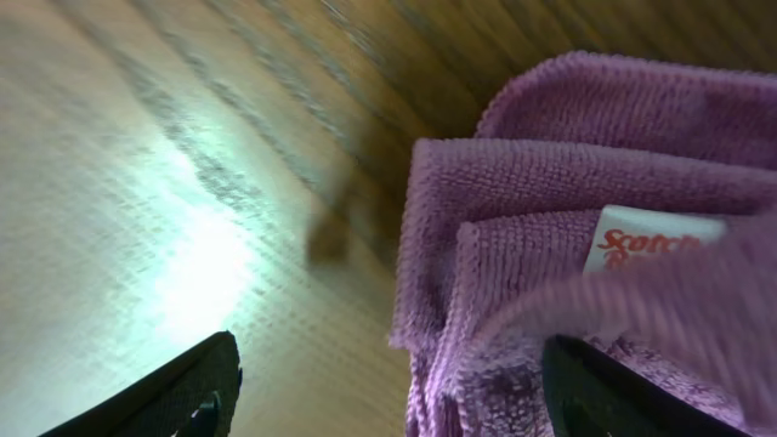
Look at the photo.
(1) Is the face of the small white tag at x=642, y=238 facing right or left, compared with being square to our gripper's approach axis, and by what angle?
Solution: left by 3 degrees
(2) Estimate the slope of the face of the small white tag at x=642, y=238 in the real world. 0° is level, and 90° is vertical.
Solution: 8 degrees
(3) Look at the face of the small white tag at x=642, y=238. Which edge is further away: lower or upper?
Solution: the lower edge
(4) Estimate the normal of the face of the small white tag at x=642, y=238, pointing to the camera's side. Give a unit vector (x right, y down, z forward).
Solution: (-0.05, 0.20, -0.98)
